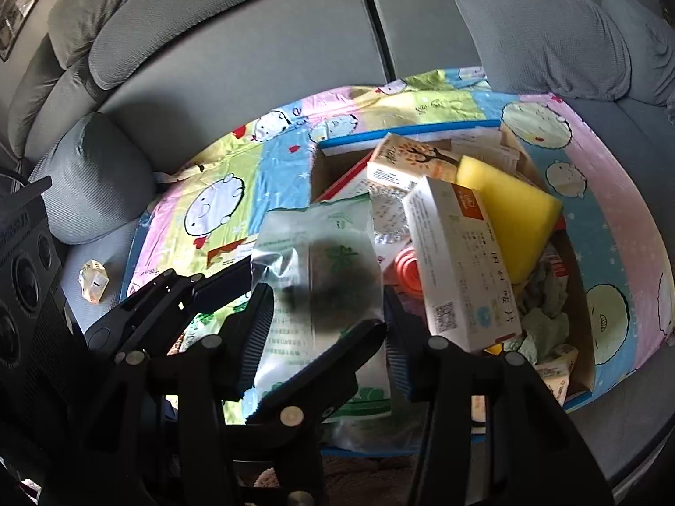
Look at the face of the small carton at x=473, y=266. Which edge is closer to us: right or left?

Left.

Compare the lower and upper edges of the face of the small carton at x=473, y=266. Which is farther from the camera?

Upper.

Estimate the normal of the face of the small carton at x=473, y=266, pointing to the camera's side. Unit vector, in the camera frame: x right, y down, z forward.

x=0.29, y=-0.42, z=-0.86

